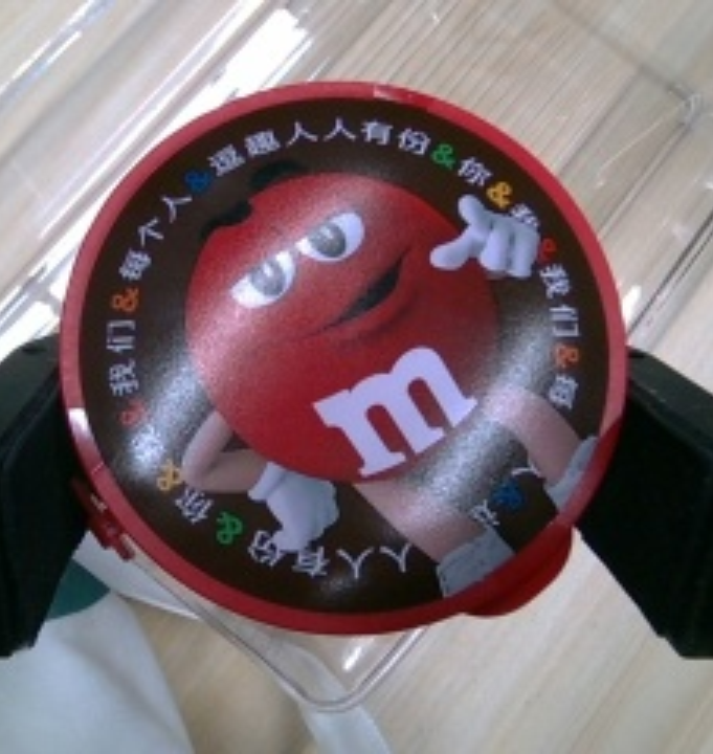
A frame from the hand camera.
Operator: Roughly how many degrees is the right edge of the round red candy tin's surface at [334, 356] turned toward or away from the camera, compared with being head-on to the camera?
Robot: away by 5°
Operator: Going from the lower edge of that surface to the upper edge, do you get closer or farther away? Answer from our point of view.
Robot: farther away
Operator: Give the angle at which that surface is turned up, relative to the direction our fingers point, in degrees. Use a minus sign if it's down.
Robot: 24
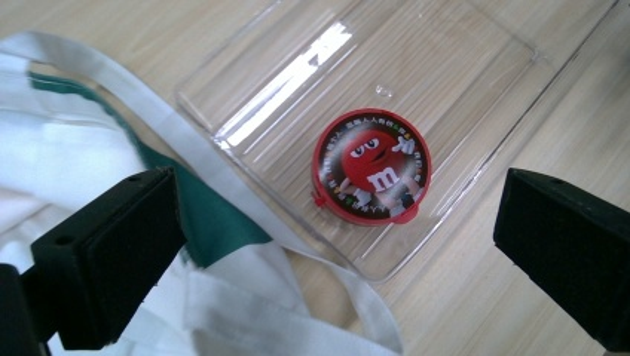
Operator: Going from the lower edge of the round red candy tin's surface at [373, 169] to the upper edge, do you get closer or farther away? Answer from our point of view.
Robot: farther away
